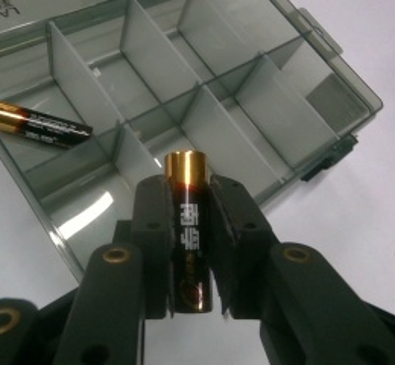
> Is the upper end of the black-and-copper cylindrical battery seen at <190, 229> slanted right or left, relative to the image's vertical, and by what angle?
left by 2 degrees
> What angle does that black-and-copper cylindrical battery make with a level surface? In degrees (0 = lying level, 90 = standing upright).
9 degrees
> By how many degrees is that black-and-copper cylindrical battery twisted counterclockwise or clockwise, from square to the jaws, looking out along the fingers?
counterclockwise by 1 degree
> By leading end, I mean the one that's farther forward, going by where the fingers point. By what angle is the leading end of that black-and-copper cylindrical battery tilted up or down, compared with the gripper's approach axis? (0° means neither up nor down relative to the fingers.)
up by 61 degrees
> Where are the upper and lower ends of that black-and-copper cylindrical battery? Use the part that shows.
<187, 151> and <193, 312>
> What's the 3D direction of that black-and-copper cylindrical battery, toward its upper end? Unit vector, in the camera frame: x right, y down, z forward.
x=-0.04, y=-0.98, z=0.20
